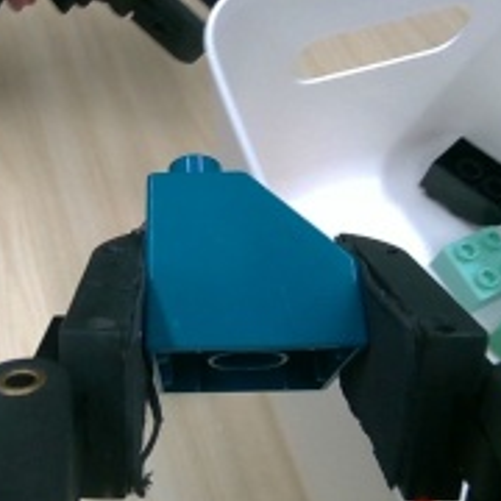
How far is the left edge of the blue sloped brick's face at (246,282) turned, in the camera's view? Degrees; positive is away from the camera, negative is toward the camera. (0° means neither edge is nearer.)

-6

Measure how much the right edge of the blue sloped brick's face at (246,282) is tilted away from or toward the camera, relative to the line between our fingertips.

0°.

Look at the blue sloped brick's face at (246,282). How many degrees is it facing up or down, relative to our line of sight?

Up by 36°.

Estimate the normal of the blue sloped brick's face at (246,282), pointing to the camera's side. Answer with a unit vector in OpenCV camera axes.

(0.08, -0.63, -0.77)

